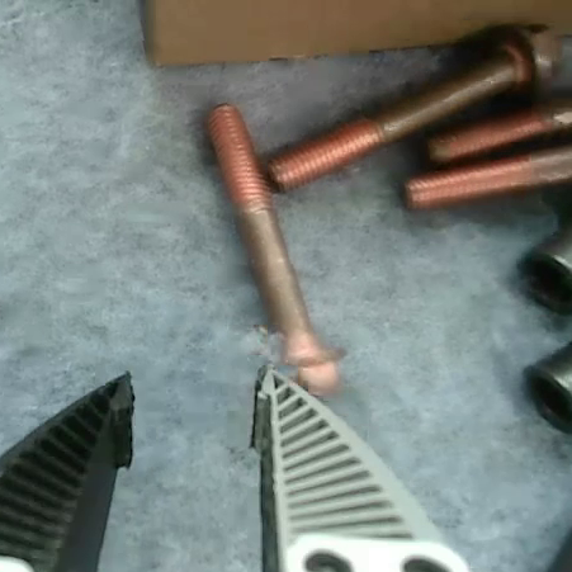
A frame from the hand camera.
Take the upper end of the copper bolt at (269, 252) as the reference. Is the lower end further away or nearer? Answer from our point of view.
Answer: Nearer.
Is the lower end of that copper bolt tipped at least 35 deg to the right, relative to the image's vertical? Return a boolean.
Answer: False
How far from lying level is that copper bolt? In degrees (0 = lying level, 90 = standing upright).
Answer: 5 deg.
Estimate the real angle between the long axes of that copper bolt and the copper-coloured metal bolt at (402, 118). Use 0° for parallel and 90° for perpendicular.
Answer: 82 deg.
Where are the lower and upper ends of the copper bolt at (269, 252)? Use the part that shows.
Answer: (319, 395) and (218, 106)
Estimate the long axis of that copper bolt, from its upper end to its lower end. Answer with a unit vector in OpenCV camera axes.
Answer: (0.32, 0.92, -0.21)
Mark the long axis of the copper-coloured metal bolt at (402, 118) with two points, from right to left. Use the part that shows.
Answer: (560, 44) and (272, 180)
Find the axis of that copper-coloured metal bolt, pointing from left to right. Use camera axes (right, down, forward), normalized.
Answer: (0.89, -0.42, 0.16)
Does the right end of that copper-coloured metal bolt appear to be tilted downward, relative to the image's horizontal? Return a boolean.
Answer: False
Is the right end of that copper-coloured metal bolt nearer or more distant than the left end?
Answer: More distant.
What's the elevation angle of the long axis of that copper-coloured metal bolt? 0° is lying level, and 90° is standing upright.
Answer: 4 deg.
